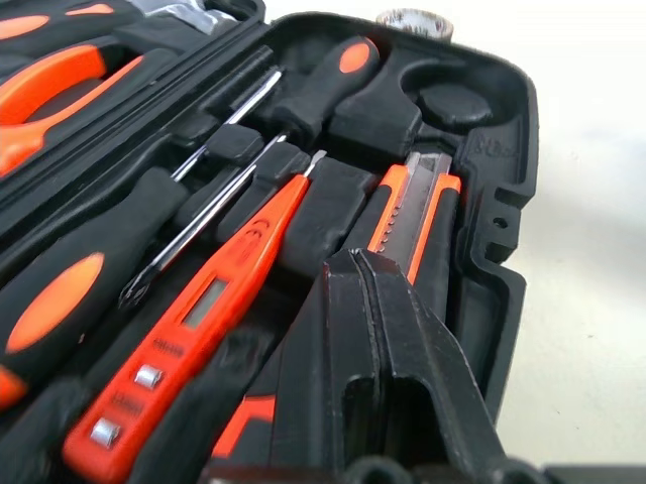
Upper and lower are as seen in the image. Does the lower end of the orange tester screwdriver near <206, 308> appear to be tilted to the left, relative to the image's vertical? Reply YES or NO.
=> YES
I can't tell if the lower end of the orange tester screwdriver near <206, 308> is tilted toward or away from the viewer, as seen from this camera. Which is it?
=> toward
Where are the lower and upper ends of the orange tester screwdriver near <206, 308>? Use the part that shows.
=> <79, 474> and <307, 177>
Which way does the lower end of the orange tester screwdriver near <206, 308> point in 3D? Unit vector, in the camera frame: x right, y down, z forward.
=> [-0.44, 0.69, -0.58]
